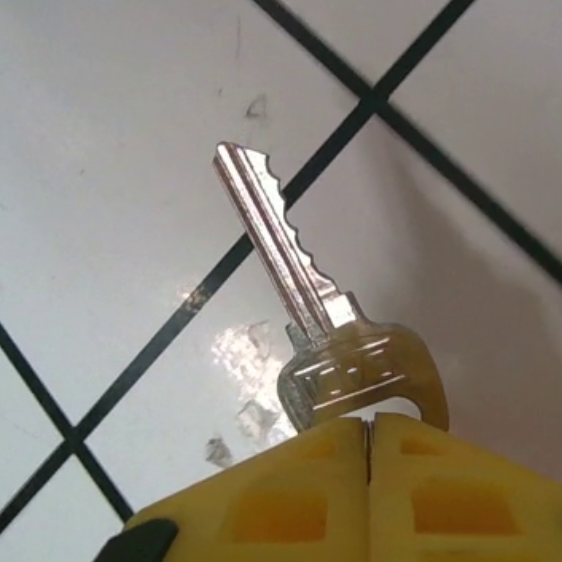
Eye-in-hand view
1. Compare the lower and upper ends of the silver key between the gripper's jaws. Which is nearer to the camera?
the lower end
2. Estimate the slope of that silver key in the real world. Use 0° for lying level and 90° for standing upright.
7 degrees
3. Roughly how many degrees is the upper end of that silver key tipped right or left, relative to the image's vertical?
27 degrees left
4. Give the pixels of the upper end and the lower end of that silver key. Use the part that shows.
column 227, row 140 and column 329, row 341
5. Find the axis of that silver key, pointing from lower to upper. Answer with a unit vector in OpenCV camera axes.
x=-0.42, y=-0.85, z=0.31
